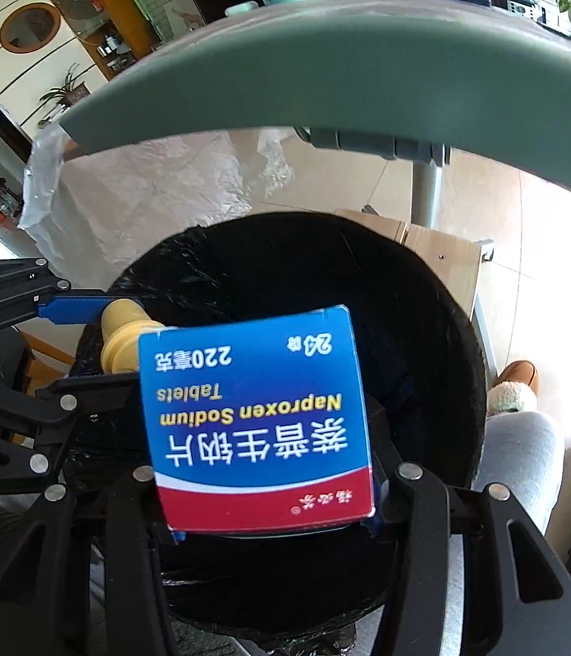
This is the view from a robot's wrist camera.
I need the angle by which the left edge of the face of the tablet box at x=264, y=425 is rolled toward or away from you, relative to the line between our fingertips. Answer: 0 degrees.
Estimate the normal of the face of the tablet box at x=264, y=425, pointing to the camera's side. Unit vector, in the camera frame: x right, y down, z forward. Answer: x=0.02, y=-0.25, z=-0.97
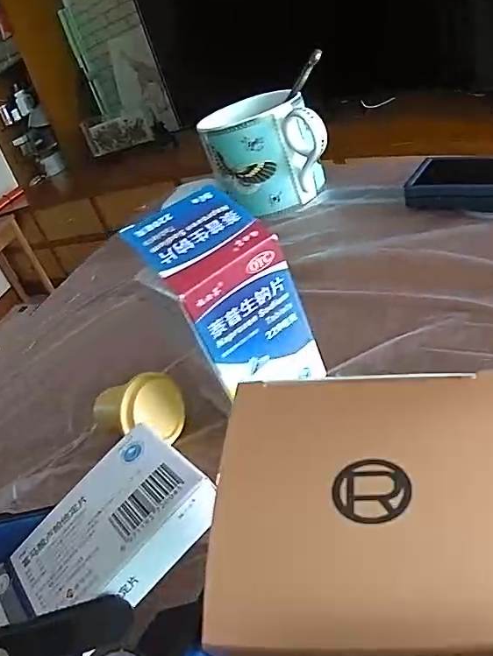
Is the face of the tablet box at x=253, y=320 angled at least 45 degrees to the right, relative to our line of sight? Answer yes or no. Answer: No.
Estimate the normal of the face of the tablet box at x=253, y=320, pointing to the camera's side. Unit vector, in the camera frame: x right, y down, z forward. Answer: x=0.52, y=0.30, z=-0.80
